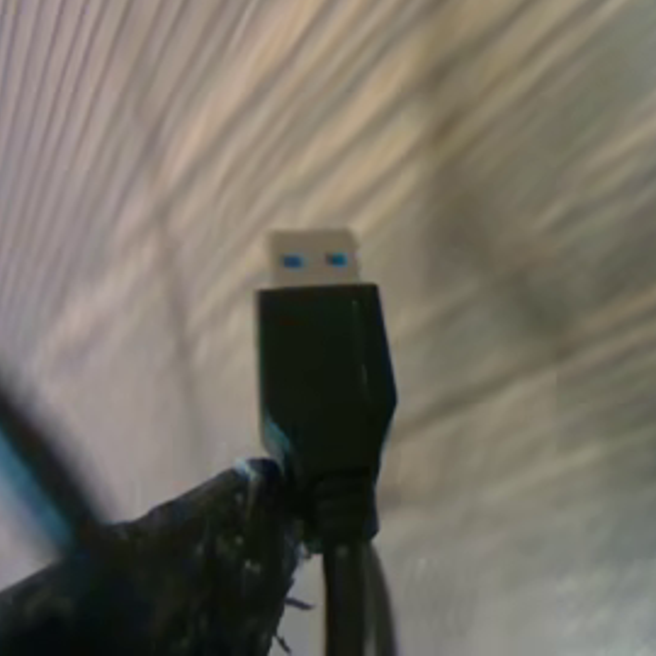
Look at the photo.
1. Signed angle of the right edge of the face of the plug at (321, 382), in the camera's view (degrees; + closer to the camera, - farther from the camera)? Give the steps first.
Normal (right, down, forward): [0.01, -0.37, -0.93]
Result: 0
